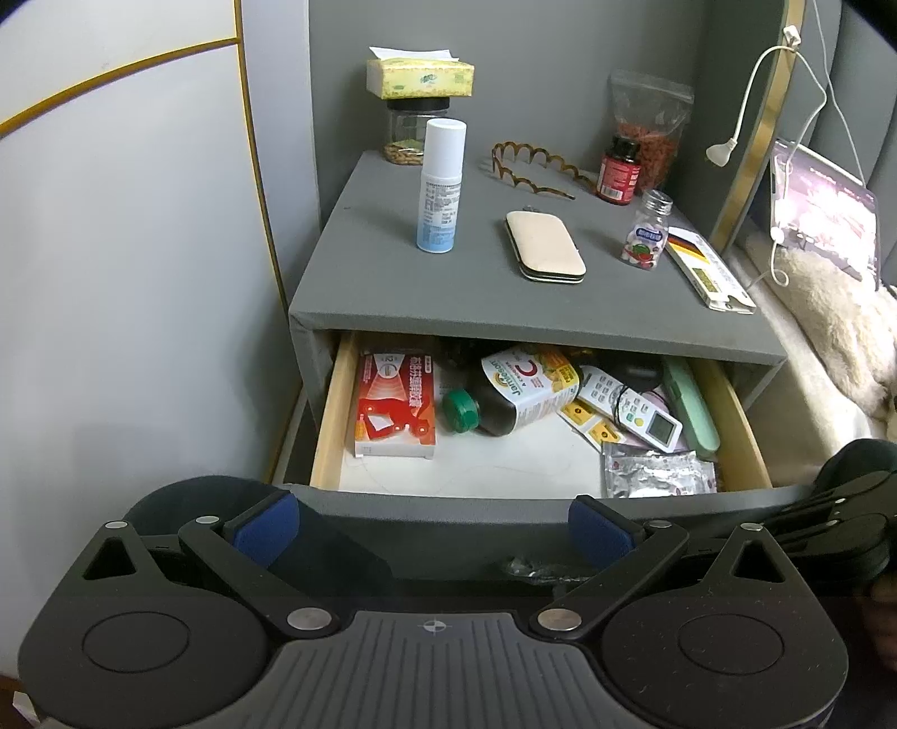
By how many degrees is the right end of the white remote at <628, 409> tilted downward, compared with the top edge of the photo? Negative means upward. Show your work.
Ends: right <677, 445>; left <577, 375>
Result: 35
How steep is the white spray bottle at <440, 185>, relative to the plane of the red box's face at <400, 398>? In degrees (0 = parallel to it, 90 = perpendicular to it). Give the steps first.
Ends: lower <434, 253>; upper <447, 118>
Axis, upper to lower (right, down, forward): x=-0.10, y=0.64, z=0.76
Other normal: x=0.15, y=-0.60, z=-0.79
Result: 86 deg
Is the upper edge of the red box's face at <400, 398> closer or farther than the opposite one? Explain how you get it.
Normal (right, down, forward): x=0.15, y=-0.60, z=-0.79
Result: Farther
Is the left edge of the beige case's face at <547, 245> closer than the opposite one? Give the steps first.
Normal (right, down, forward): x=0.10, y=-0.63, z=-0.77
Result: Yes
